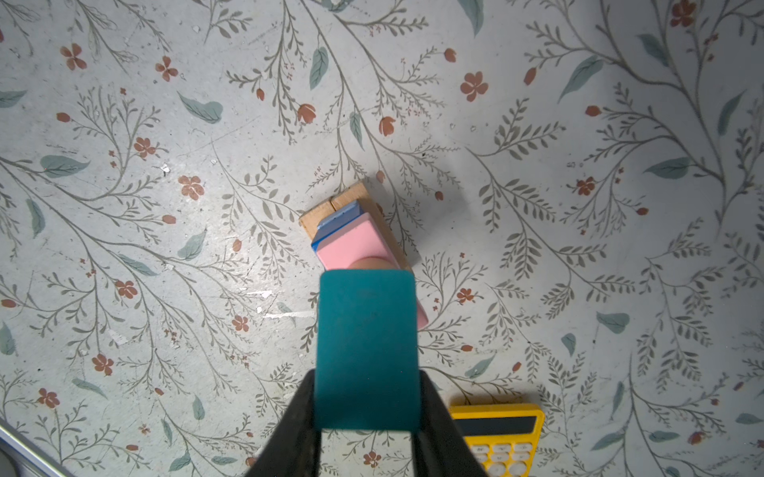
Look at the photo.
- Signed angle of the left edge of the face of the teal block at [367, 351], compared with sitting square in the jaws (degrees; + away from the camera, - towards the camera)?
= 1
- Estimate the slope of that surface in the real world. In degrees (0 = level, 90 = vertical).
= 29°
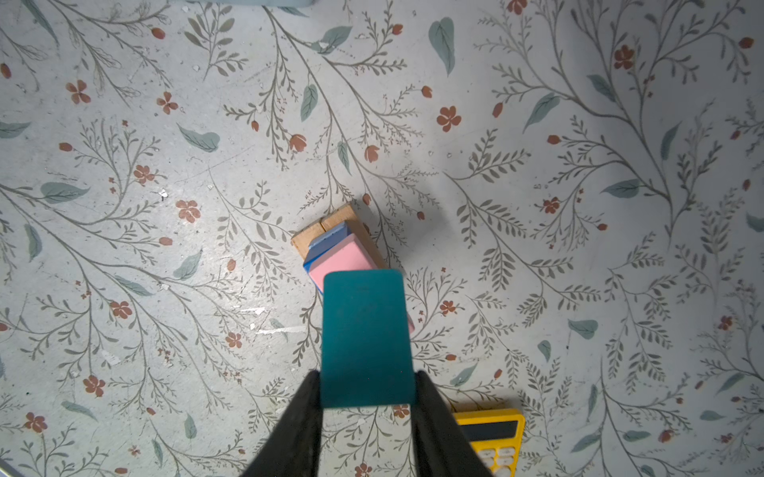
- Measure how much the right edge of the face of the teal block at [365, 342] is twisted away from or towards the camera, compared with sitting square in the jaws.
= away by 2°
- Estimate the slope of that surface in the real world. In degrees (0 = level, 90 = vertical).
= 44°
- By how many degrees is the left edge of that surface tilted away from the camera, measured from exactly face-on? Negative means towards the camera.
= -2
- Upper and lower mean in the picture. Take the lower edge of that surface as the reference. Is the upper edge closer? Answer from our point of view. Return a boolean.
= false
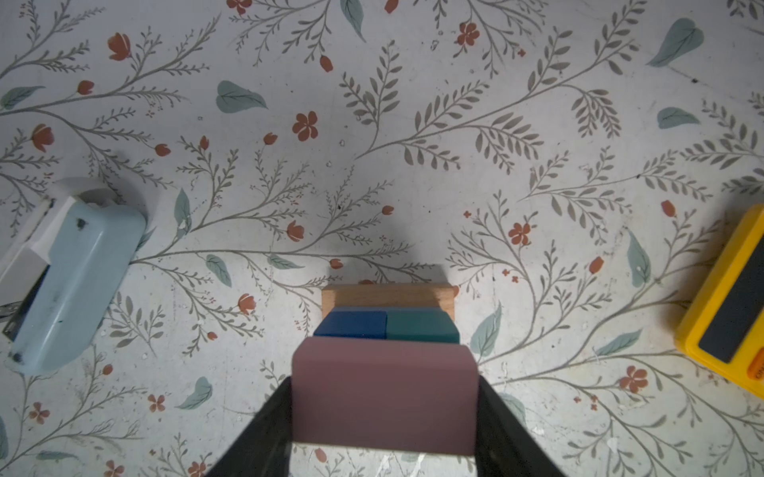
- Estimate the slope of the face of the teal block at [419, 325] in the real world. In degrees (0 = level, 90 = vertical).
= 89°
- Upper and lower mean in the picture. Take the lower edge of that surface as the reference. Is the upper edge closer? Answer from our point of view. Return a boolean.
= false
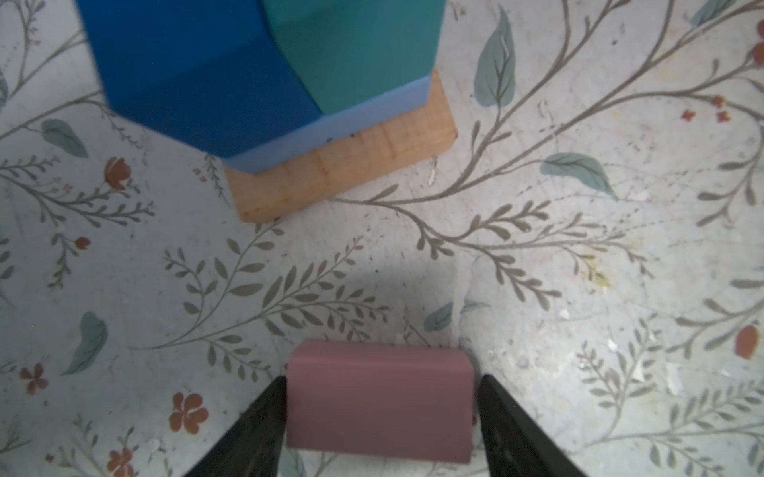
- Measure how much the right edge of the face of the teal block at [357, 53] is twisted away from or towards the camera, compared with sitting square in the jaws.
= away by 18°
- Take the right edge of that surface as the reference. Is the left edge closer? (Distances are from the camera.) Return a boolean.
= true
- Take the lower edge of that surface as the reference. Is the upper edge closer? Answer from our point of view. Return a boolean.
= true
